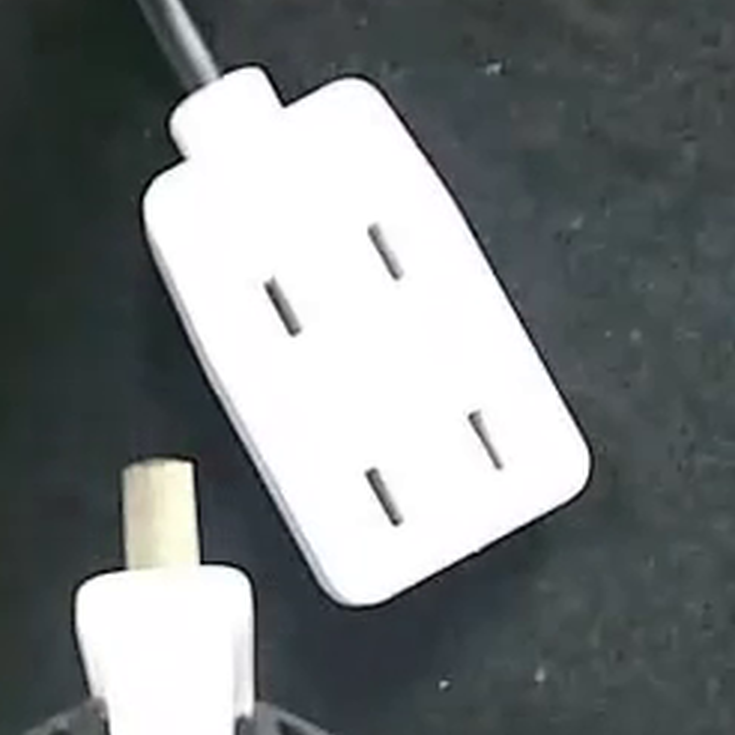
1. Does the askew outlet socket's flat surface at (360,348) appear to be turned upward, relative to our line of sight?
yes
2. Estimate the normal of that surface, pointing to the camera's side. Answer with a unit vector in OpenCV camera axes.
(0.05, -0.17, -0.98)
